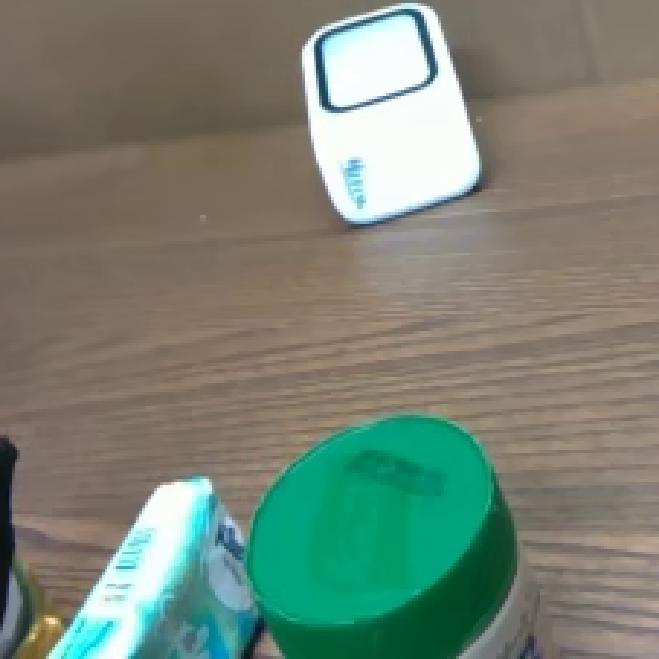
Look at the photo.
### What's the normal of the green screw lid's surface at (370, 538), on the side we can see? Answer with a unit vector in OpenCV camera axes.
[-0.34, -0.77, -0.55]

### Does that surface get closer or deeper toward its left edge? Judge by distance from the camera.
deeper

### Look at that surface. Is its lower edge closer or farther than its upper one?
closer

